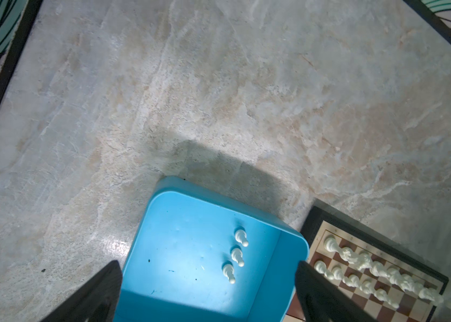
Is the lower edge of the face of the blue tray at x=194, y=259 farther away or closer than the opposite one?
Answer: Farther away.
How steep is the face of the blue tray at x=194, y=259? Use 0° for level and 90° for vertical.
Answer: 0°.
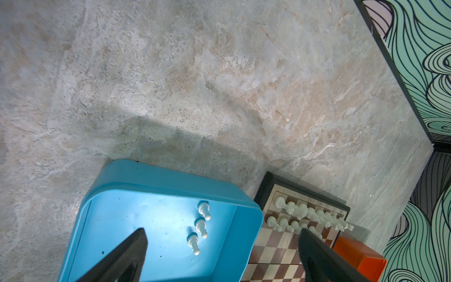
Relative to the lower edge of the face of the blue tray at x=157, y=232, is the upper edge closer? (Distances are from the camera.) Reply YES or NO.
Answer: YES
